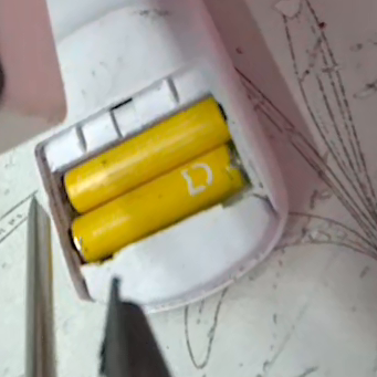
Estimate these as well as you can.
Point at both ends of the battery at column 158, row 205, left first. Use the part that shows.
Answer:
column 76, row 246 and column 239, row 165
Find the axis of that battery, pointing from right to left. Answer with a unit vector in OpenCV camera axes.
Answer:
[-0.89, 0.42, 0.16]
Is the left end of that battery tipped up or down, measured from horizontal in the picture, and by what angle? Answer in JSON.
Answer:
{"direction": "down", "degrees": 26}
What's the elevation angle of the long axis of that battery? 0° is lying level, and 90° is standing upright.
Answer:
1 degree
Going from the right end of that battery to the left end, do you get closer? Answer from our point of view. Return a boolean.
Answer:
False
